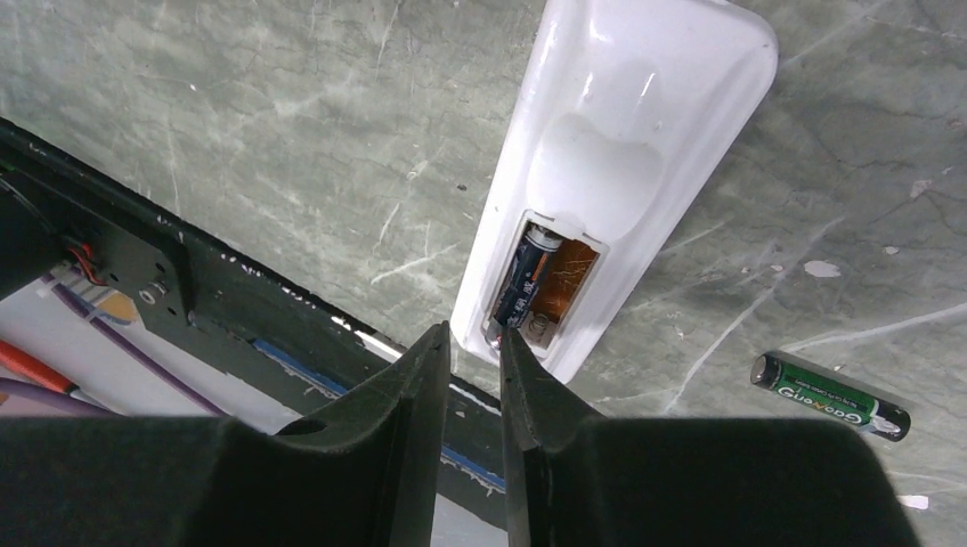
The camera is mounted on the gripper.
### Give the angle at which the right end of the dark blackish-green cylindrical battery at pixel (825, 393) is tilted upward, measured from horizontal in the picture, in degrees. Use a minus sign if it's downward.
-25

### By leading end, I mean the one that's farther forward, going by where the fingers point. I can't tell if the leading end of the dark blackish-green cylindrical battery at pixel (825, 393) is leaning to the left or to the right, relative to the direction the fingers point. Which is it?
Left

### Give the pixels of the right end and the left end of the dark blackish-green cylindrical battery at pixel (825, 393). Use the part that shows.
(907, 431) and (755, 361)

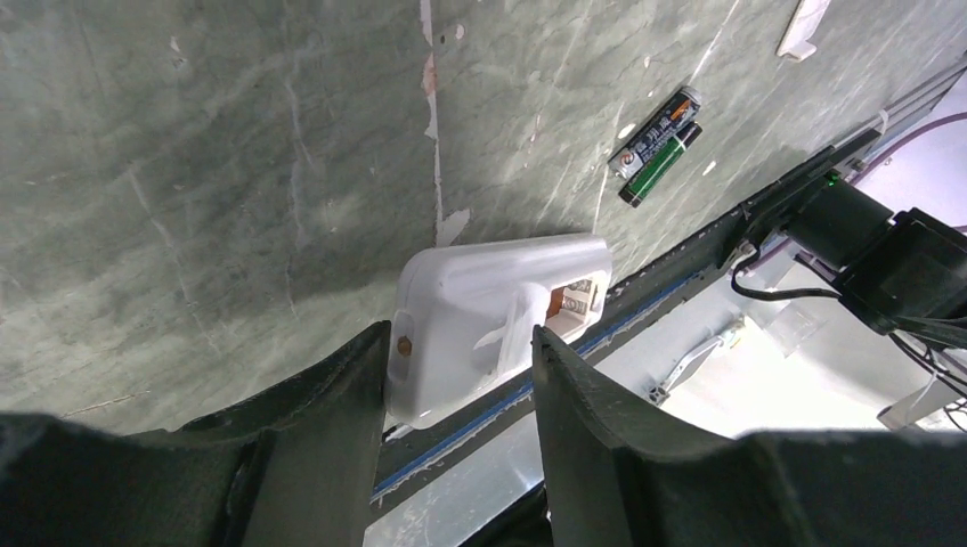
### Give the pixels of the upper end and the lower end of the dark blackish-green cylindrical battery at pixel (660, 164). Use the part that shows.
(697, 124) and (626, 201)

